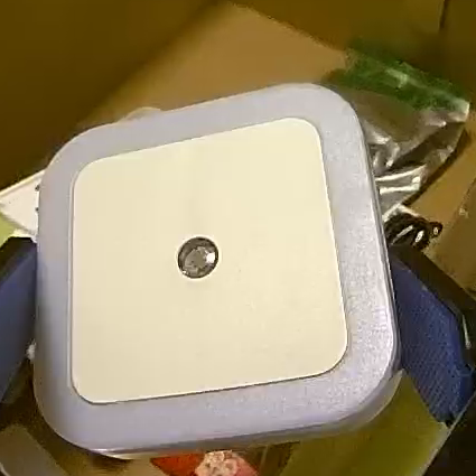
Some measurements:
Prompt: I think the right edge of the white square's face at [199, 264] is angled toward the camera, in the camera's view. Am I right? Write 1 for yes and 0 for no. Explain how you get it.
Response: Normal (right, down, forward): [-0.23, -0.34, -0.91]
Result: 1

